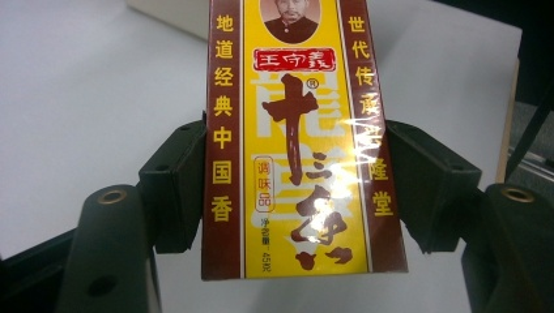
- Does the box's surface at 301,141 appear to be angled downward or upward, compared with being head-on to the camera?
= Up
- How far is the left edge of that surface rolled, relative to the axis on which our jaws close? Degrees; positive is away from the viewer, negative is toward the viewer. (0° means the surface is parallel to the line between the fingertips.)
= -3
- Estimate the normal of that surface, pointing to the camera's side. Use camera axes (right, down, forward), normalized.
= (0.05, -0.28, -0.96)
